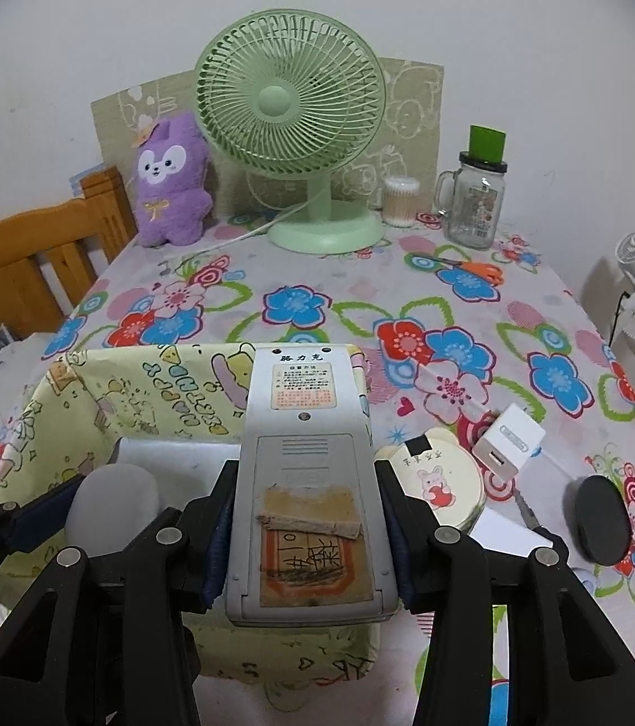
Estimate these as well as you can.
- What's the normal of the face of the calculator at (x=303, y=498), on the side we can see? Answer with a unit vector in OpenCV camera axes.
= x=-0.01, y=-0.81, z=-0.58
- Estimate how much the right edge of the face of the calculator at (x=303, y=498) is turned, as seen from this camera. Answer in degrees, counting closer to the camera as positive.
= 3
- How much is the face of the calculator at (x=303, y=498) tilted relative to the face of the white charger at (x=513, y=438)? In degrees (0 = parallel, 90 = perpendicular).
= 15°
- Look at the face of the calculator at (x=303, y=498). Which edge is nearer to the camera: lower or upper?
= Lower
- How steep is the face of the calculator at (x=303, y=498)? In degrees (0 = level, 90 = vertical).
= 10°
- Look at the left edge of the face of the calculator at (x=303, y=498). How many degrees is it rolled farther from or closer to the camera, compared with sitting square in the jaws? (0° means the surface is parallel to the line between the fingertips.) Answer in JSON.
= {"direction": "farther", "degrees": 2}
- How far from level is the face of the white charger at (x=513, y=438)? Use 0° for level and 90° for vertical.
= 4°
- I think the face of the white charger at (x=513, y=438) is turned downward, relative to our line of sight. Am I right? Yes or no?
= No
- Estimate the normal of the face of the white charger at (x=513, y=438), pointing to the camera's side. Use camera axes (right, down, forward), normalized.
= x=-0.02, y=-0.64, z=-0.77
